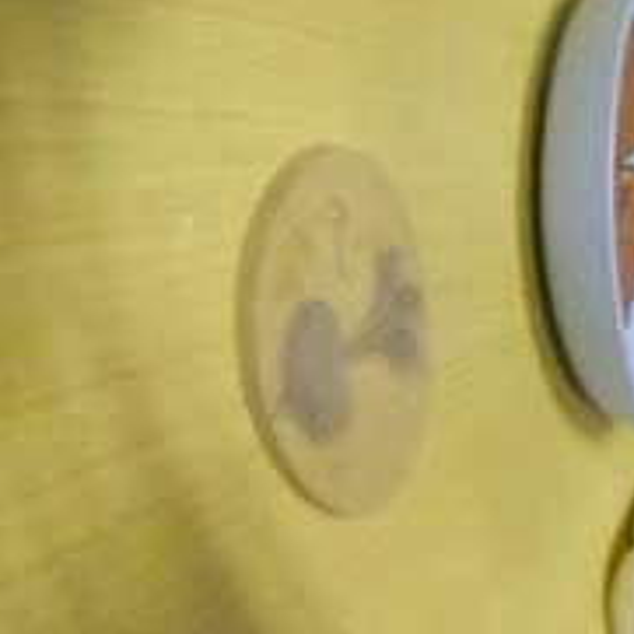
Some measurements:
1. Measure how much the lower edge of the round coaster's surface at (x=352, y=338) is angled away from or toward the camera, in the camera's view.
toward the camera by 6°
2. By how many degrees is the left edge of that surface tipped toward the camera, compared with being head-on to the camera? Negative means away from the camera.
64
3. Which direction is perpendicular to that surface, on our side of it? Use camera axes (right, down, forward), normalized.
x=0.89, y=-0.04, z=-0.46
